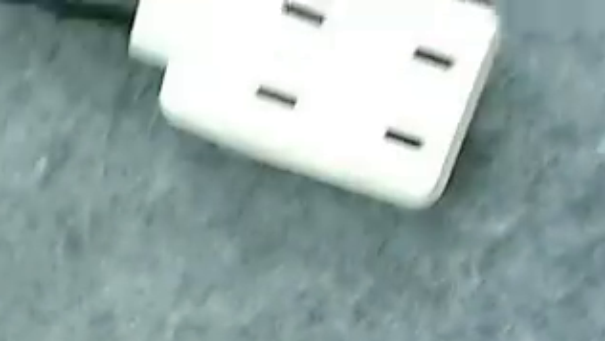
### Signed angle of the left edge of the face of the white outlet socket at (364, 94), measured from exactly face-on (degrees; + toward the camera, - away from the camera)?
8

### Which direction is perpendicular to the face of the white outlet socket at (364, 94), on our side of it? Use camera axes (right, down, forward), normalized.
x=0.07, y=0.02, z=-1.00

